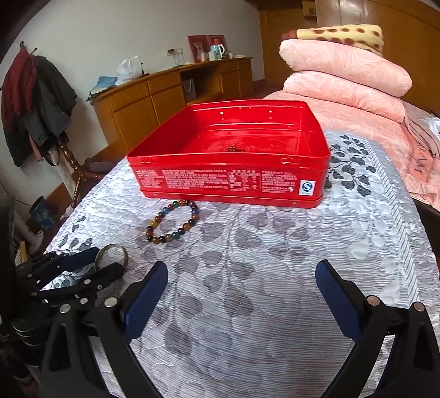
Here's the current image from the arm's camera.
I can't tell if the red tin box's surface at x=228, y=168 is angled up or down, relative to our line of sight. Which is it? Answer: Down.
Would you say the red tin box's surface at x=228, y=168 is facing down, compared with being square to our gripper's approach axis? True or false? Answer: True.
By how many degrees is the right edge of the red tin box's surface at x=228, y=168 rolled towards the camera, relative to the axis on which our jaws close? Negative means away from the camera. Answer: 10
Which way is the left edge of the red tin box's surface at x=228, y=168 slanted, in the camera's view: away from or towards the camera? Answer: Away from the camera.
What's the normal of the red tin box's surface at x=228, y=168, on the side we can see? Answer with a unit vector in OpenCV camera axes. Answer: x=-0.25, y=0.68, z=-0.69
